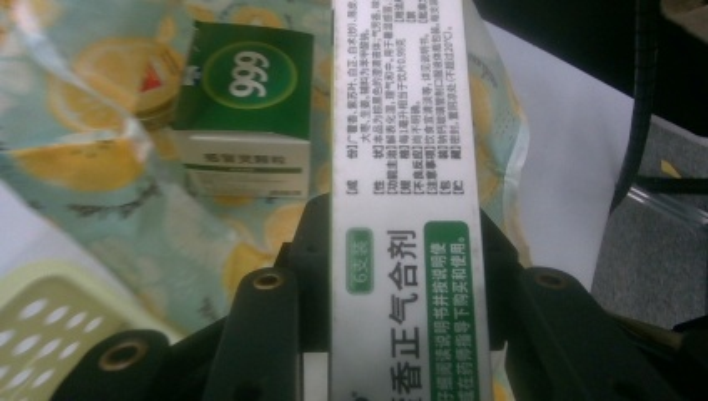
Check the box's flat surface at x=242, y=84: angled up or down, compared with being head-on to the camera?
up

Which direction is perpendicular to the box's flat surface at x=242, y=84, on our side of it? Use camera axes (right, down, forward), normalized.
x=0.14, y=-0.44, z=-0.89

